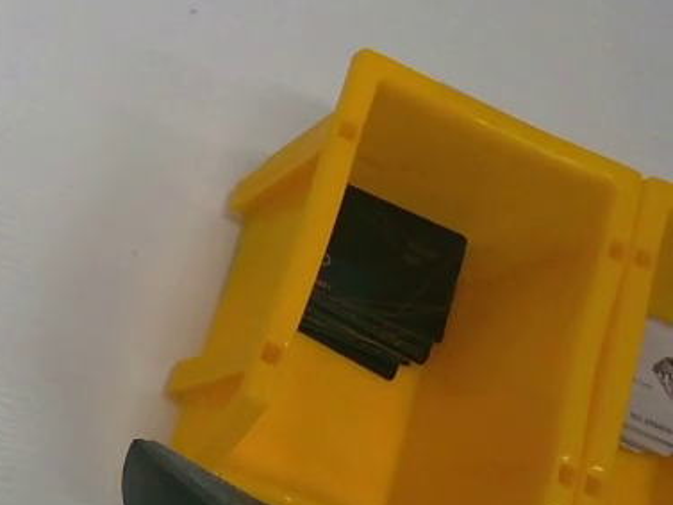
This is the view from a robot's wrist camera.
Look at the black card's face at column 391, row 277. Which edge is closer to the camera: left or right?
Left
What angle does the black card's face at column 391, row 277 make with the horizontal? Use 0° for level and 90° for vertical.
4 deg
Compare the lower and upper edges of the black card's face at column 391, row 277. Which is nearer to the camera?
Lower
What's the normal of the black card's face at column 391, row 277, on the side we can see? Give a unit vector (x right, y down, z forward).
x=0.51, y=-0.24, z=-0.82
